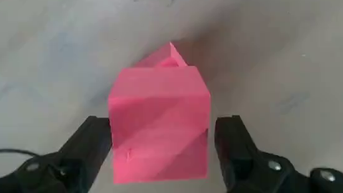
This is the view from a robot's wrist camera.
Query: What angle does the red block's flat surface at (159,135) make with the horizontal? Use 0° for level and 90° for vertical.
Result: 1°
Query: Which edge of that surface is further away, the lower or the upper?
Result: lower
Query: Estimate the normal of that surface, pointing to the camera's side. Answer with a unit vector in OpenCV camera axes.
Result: (0.02, 0.40, -0.91)
